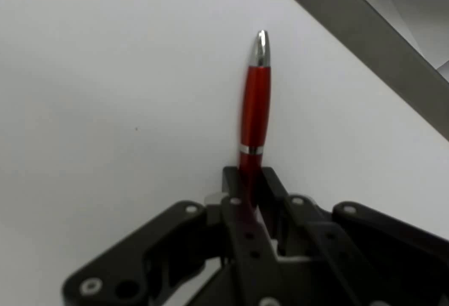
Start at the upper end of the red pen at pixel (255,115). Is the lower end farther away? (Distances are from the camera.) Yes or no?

Yes

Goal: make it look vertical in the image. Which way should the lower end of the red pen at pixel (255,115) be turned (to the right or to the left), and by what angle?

Turn it right by 6 degrees

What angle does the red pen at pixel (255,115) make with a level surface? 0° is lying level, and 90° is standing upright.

4 degrees

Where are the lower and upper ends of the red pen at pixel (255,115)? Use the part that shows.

(247,193) and (264,30)

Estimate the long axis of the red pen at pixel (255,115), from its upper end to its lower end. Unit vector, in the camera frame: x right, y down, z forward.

(-0.07, 0.95, 0.29)

